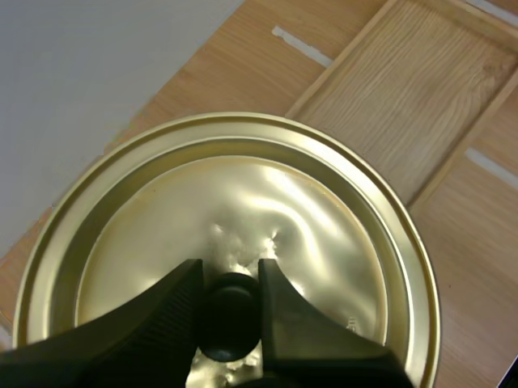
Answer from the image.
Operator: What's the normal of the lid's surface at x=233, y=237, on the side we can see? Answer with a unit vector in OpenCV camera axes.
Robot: [0.02, -0.13, -0.99]
